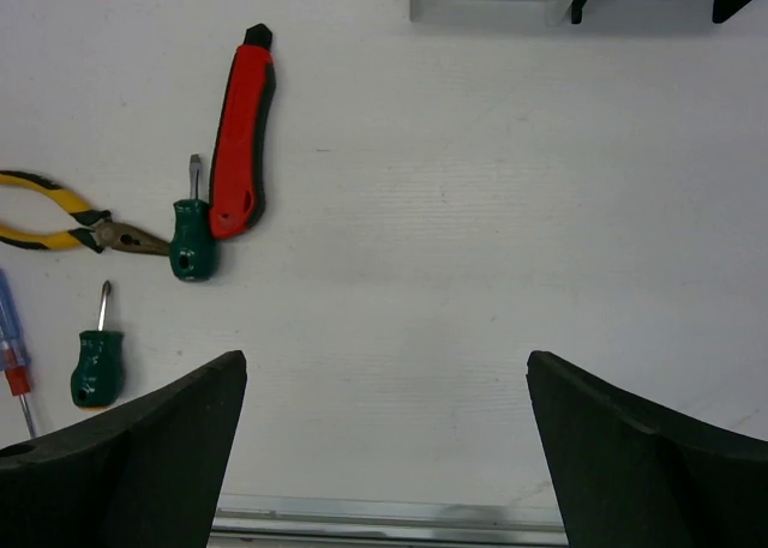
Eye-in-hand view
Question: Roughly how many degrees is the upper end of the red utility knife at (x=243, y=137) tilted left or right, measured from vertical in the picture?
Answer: Right by 8 degrees

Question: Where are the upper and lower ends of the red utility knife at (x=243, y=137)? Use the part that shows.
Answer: (x=259, y=23) and (x=229, y=240)

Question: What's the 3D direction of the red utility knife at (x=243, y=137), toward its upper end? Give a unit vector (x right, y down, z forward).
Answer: (0.14, -0.99, 0.01)

